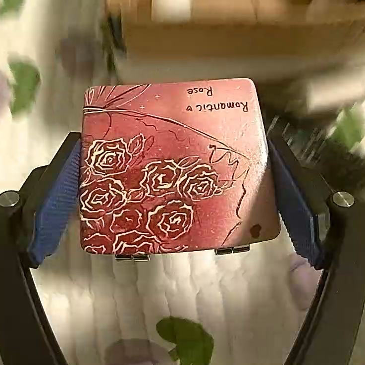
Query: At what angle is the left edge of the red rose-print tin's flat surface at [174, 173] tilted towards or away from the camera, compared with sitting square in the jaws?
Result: 1° away
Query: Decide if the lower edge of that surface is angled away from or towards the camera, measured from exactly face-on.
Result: towards
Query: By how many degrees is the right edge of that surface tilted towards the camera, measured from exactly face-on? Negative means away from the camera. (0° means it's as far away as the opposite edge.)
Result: 0
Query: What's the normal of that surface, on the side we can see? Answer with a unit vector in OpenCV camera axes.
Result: x=0.02, y=-0.15, z=-0.99
